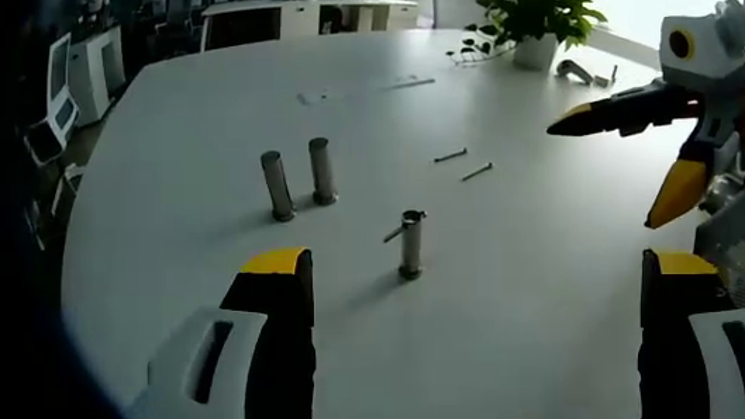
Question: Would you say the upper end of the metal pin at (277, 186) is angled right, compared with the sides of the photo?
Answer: no

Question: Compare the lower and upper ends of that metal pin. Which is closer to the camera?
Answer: the upper end

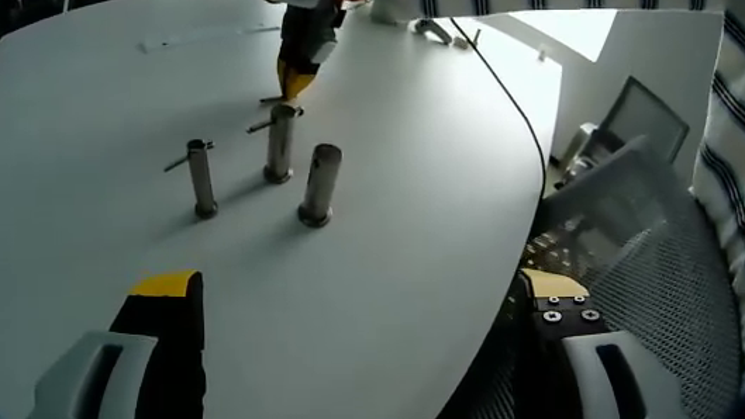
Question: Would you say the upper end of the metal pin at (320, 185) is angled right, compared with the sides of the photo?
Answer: yes

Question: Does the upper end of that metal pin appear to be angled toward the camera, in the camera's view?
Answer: yes

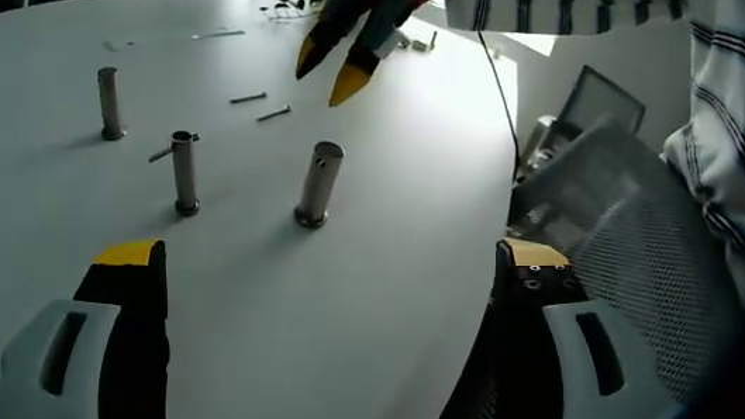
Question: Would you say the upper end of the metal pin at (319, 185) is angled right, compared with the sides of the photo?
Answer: yes

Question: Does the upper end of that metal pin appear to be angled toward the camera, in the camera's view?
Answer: yes

